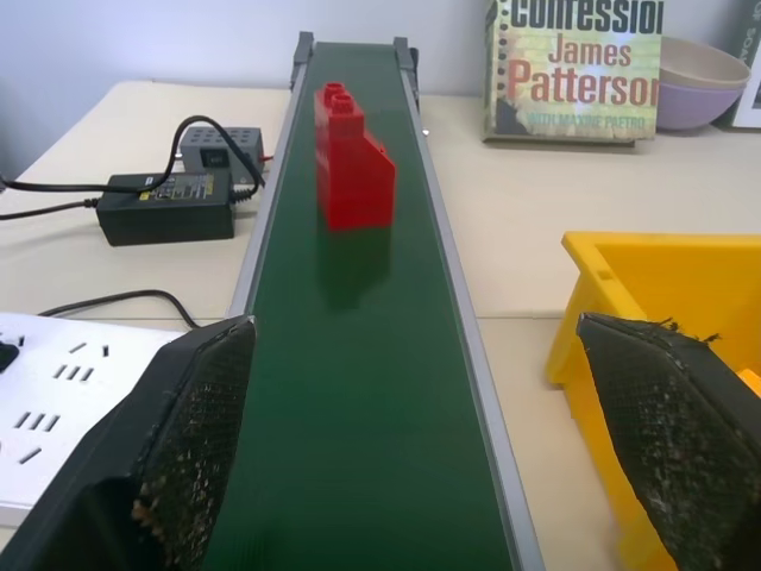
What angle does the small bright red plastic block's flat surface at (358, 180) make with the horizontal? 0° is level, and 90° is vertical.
88°
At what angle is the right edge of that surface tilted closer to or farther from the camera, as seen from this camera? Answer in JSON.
{"direction": "farther", "degrees": 13}
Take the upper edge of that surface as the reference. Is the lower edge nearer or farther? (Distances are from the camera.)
Farther
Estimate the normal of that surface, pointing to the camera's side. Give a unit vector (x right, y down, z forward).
[0.24, 0.61, -0.76]
